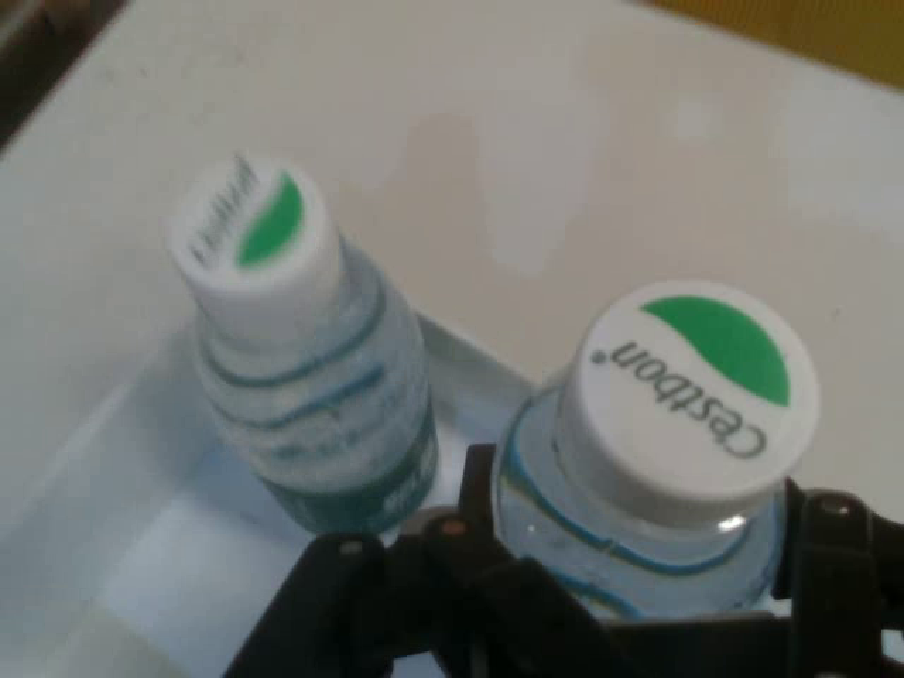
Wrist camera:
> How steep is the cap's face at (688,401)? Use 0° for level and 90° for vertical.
6 degrees.
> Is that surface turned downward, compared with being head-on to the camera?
No.
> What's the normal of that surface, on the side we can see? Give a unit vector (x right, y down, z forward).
(-0.07, -0.51, -0.86)
